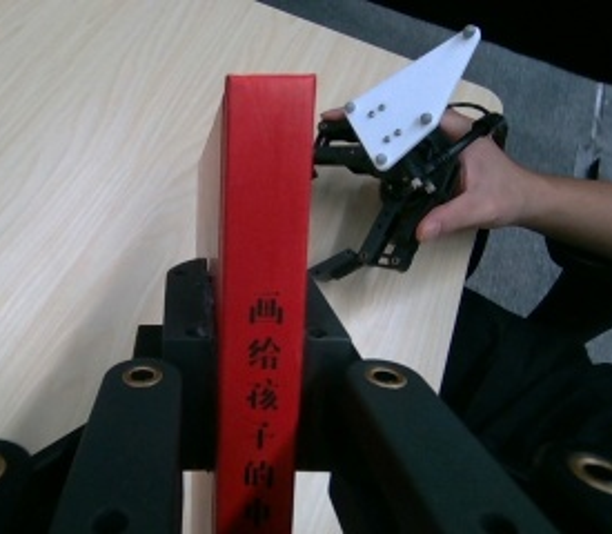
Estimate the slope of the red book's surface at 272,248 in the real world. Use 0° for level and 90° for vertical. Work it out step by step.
Normal (right, down, forward): x=0.20, y=0.19, z=-0.96
Up: x=0.28, y=-0.46, z=-0.85
Result: 39 deg.
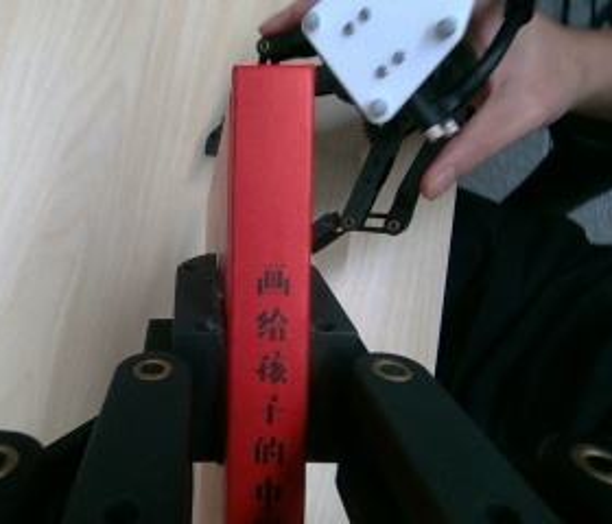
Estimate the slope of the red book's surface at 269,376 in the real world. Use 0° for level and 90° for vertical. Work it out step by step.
Normal (right, down, forward): x=0.24, y=0.02, z=-0.97
Up: x=0.26, y=-0.22, z=-0.94
Result: 14 deg.
